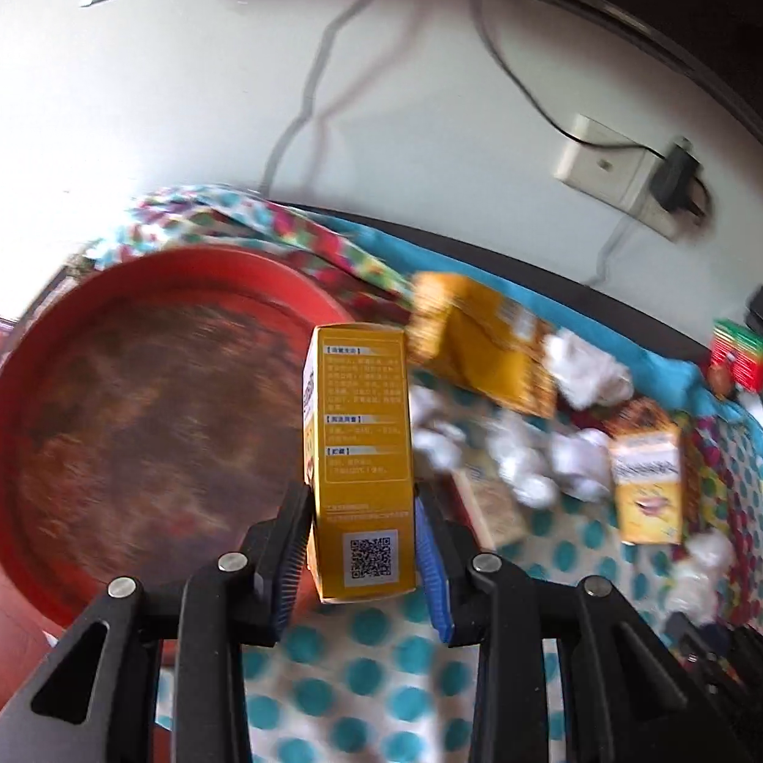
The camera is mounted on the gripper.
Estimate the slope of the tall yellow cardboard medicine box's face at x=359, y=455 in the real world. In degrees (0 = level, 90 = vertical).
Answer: 17°.
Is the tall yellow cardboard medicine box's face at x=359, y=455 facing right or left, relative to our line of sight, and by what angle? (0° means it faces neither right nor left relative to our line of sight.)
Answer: 7° right.
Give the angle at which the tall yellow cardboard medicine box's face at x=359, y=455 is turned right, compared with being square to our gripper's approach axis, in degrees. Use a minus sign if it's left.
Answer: 7
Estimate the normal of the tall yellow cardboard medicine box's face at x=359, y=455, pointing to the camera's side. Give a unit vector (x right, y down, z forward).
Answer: x=0.18, y=-0.30, z=-0.94
